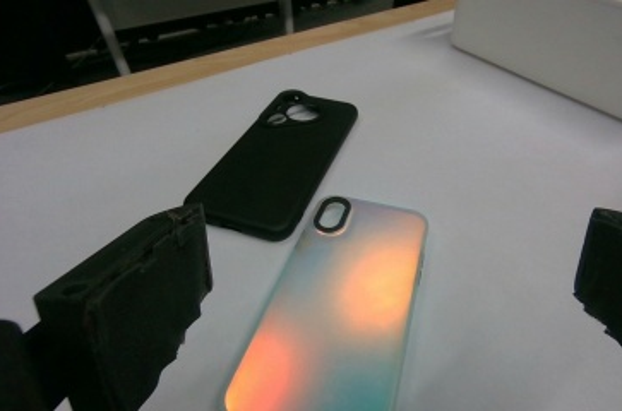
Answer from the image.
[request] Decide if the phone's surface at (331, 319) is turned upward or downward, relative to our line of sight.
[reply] Upward
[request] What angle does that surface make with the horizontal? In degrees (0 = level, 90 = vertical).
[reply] 2°
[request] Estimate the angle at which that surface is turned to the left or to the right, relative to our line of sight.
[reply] 0°
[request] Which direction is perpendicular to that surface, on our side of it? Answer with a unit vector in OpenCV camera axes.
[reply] (-0.04, -0.68, -0.73)
